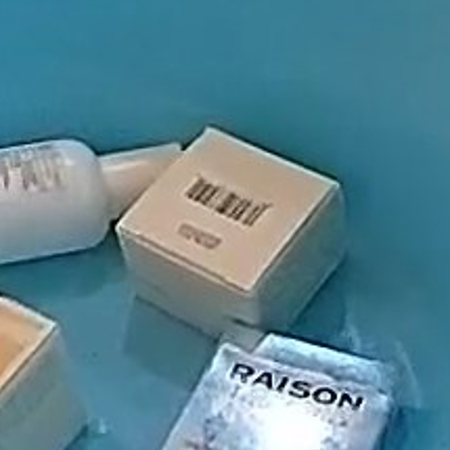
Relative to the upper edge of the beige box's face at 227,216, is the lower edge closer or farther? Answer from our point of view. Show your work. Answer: Normal (right, down, forward): [-0.09, -0.55, -0.83]
Result: Closer
